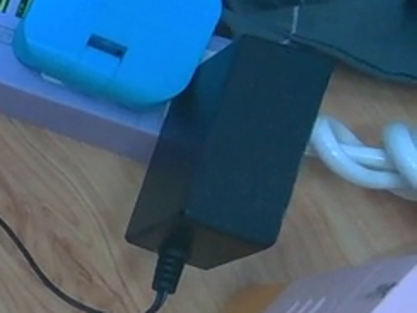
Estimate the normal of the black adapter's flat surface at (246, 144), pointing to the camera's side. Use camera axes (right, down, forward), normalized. x=0.41, y=-0.25, z=-0.88
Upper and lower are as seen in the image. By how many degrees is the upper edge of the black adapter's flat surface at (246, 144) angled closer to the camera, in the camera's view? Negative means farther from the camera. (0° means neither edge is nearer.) -17
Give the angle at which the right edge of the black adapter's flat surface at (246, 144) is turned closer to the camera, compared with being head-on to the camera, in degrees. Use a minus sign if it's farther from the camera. -27
